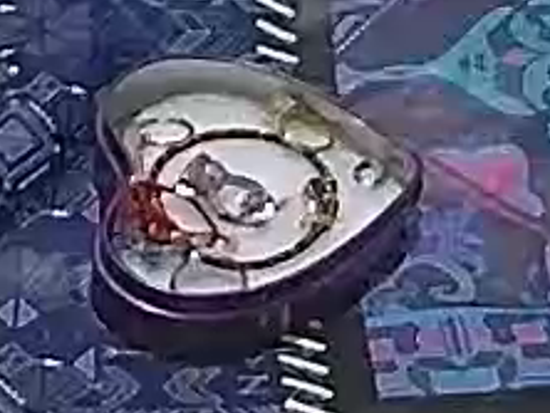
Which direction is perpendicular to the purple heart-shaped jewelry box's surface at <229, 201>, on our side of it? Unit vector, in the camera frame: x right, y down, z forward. (0.18, -0.61, -0.77)
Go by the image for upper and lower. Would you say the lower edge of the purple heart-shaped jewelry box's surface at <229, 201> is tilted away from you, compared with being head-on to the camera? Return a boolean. false
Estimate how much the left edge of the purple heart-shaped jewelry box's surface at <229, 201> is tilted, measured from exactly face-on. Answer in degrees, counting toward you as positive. 12
